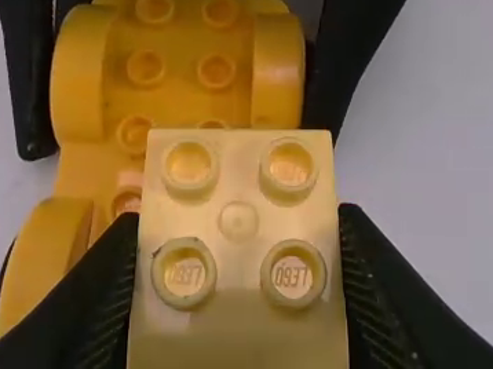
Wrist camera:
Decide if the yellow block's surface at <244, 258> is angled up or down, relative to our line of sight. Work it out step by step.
Normal (right, down, forward): x=0.02, y=-0.28, z=-0.96
Result: up
